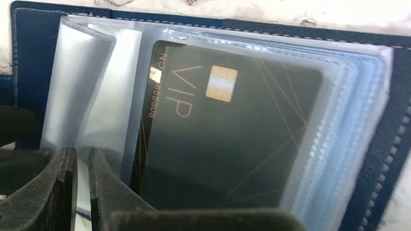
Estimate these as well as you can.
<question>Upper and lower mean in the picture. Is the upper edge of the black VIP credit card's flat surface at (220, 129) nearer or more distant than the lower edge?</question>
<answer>nearer</answer>
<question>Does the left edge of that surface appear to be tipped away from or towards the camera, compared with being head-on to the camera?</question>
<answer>away from the camera</answer>
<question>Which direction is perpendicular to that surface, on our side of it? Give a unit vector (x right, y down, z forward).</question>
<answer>x=-0.22, y=0.19, z=-0.96</answer>
